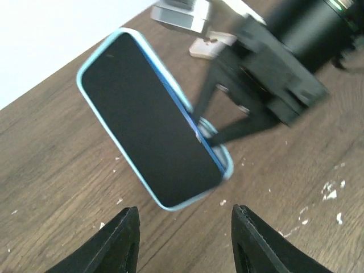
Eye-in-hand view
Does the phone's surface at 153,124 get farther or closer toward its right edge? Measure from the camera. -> Closer.
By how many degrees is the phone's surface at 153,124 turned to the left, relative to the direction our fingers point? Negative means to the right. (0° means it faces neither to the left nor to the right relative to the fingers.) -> 20
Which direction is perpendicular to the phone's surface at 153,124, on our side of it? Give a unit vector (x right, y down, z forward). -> x=-0.34, y=0.24, z=-0.91
